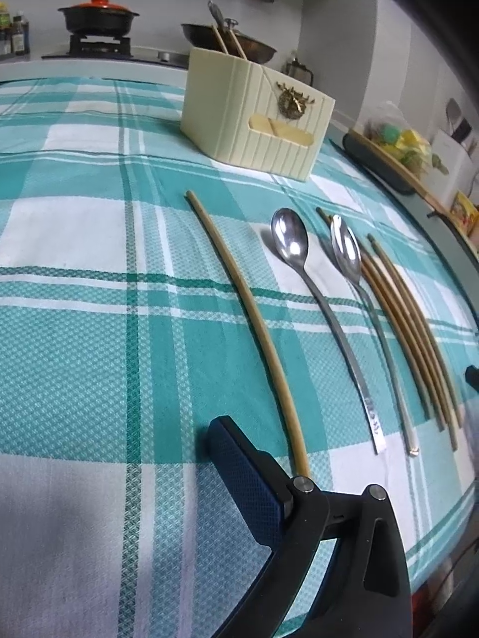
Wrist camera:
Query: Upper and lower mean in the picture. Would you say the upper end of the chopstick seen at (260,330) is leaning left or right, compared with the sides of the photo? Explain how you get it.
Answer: Ends: upper (187,191); lower (305,479)
Result: Left.
